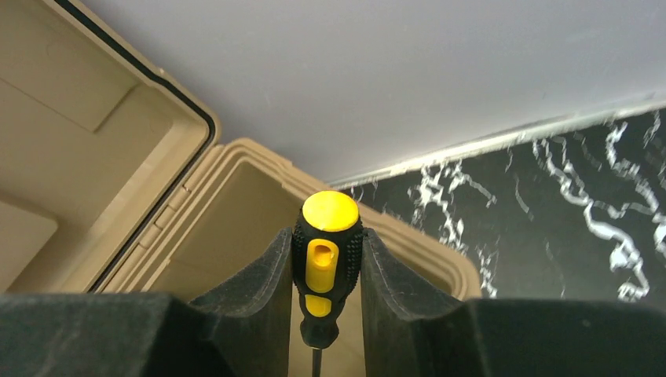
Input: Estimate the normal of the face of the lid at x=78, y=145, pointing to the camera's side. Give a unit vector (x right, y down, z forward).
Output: [0.75, 0.36, -0.56]
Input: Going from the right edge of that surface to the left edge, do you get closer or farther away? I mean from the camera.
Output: Closer.
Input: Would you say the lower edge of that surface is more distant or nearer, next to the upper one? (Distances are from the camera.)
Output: More distant.
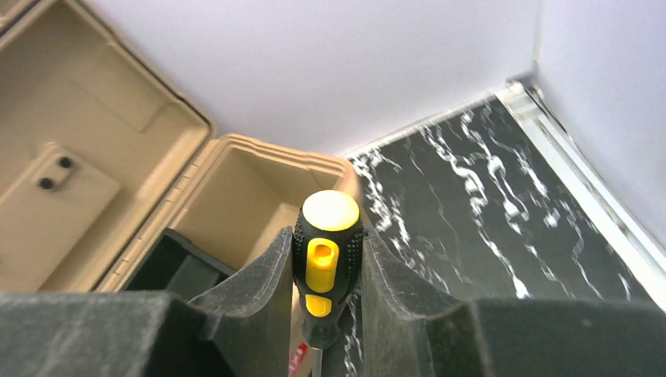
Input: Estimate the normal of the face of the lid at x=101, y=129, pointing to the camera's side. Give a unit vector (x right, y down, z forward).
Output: [0.82, 0.17, -0.55]
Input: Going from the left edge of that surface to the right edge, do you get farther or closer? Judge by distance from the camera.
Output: Farther.
